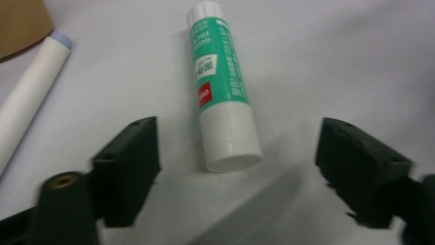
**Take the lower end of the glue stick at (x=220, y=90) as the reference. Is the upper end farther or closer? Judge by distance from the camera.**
farther

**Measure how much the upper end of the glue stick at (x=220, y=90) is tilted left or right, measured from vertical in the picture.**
left by 11°

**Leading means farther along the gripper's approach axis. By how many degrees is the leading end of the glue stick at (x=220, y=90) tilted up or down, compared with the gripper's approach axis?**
up by 47°

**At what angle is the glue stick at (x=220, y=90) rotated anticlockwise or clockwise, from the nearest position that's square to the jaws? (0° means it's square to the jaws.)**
anticlockwise by 12°

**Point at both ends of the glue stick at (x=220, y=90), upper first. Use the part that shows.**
(x=204, y=2) and (x=235, y=170)

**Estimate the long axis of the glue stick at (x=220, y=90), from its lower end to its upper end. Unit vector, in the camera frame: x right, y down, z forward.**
[-0.15, -0.89, 0.42]

